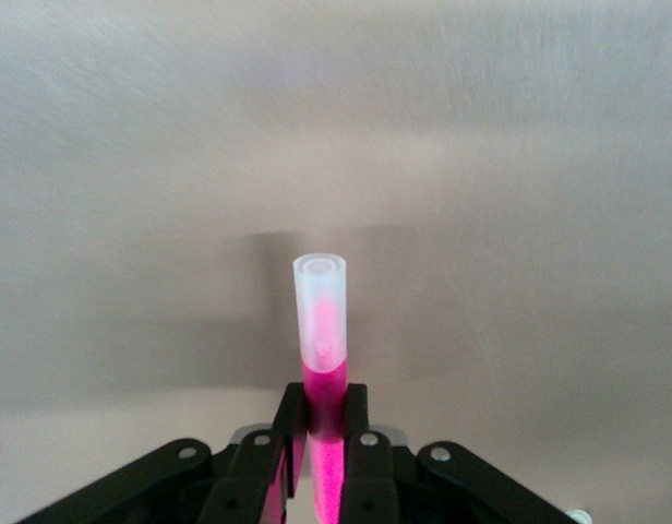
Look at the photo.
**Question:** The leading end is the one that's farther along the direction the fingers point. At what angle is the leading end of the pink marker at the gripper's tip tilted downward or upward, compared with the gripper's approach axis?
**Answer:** Down by 75 degrees

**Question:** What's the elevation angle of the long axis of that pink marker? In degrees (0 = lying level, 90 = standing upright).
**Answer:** 5 degrees

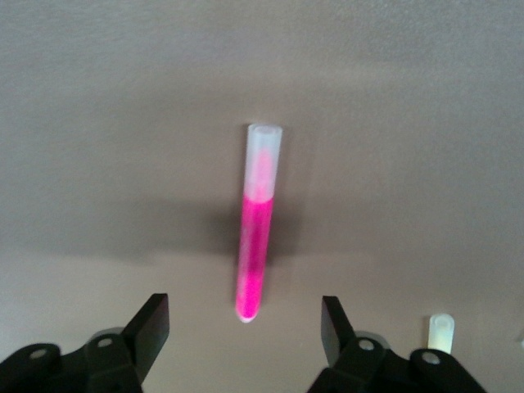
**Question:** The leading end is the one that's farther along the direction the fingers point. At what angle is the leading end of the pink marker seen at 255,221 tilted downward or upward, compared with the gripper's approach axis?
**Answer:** Down by 63 degrees

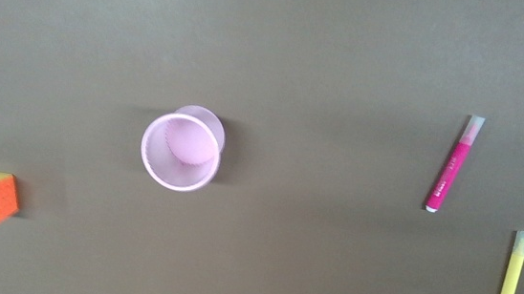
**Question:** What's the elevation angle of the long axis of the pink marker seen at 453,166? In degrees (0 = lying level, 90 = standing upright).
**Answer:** 1 degree

